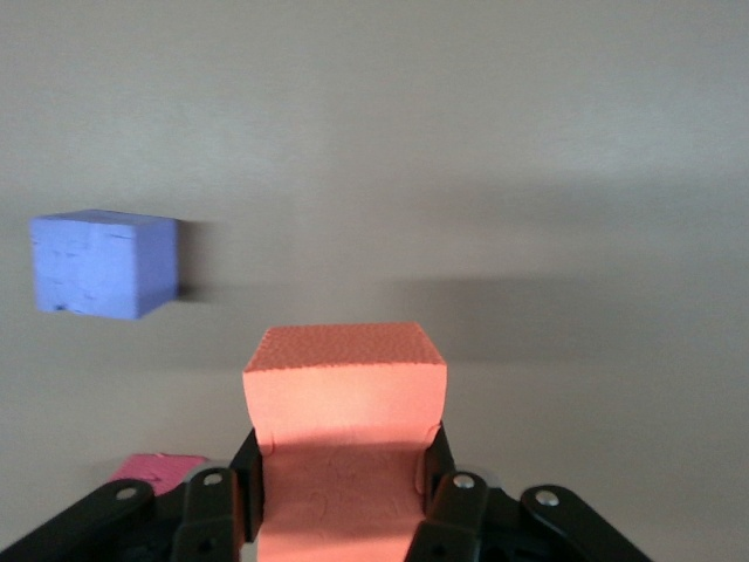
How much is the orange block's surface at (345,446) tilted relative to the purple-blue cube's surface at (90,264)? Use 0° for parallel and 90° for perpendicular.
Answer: 6°.
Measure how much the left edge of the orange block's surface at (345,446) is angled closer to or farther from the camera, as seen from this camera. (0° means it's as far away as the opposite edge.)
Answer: 0°.
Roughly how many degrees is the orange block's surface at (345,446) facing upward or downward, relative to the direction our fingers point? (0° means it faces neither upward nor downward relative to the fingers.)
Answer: Down by 4°.
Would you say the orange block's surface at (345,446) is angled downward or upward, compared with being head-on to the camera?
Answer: Down.
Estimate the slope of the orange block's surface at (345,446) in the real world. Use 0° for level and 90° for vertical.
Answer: 6°.
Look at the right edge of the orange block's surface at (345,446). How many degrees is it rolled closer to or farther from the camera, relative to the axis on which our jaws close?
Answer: Farther by 4°.
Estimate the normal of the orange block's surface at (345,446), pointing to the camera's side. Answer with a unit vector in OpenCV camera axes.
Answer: x=0.06, y=0.15, z=-0.99
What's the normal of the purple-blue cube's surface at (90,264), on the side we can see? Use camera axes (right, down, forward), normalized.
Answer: x=-0.01, y=0.21, z=-0.98
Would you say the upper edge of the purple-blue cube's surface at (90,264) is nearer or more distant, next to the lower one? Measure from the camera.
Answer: Nearer.
